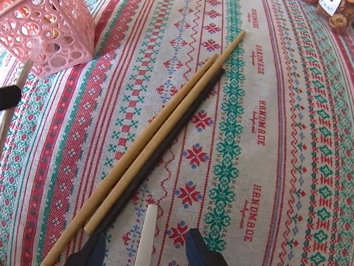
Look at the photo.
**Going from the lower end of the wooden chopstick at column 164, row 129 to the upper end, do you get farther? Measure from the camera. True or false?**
true

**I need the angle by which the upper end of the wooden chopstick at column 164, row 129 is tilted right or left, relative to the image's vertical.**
right by 38 degrees

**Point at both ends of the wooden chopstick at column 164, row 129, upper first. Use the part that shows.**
column 244, row 32 and column 86, row 232

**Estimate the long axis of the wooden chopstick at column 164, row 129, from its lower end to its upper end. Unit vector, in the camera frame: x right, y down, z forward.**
[0.58, -0.76, 0.30]

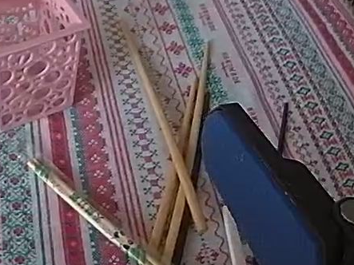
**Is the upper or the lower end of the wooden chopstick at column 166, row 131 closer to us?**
lower

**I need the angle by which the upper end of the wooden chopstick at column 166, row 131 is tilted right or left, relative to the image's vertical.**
left by 22 degrees

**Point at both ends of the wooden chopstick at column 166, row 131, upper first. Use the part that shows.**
column 125, row 31 and column 204, row 231

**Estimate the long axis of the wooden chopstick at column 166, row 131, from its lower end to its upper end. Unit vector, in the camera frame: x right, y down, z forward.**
[-0.34, -0.78, 0.52]

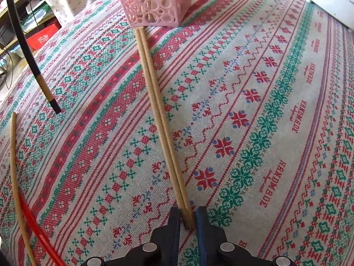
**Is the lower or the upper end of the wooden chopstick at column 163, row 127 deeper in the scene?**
upper

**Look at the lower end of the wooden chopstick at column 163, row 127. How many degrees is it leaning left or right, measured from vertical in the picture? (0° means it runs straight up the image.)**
right by 14 degrees

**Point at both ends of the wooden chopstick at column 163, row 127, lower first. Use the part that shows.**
column 191, row 229 and column 139, row 27

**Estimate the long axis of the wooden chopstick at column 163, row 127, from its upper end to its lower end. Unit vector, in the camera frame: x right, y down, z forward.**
[0.26, 0.89, -0.38]

